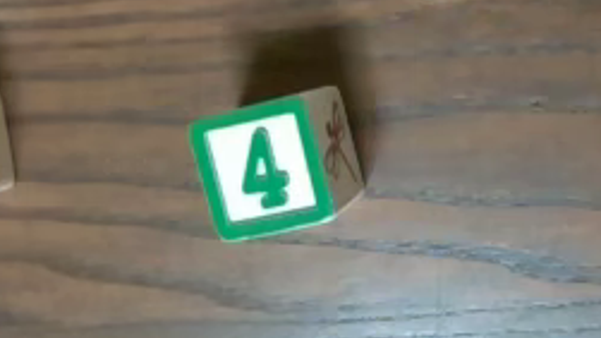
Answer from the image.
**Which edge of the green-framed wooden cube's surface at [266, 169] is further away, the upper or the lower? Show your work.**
Normal (right, down, forward): x=-0.30, y=0.16, z=-0.94
Result: The lower edge

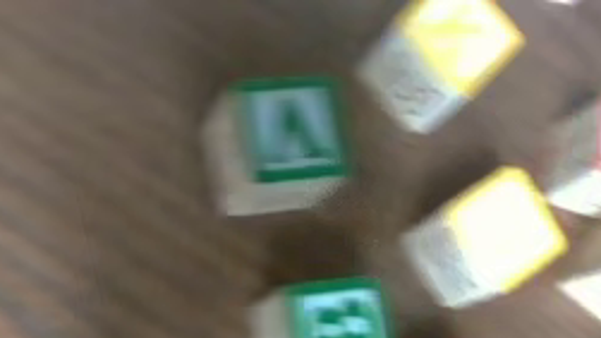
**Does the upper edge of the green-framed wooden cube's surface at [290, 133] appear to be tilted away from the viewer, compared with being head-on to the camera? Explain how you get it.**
Normal (right, down, forward): x=0.31, y=-0.34, z=-0.89
Result: Yes

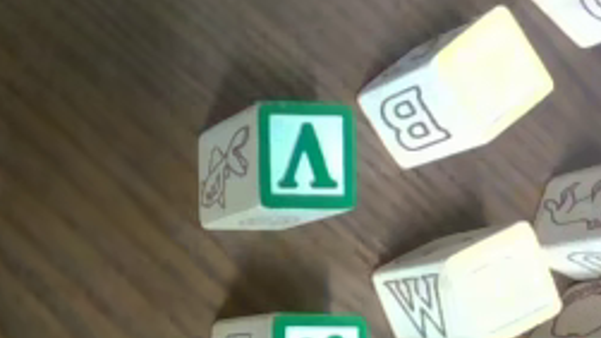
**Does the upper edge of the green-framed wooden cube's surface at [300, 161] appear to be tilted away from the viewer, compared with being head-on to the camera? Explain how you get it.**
Normal (right, down, forward): x=0.57, y=-0.22, z=-0.79
Result: Yes

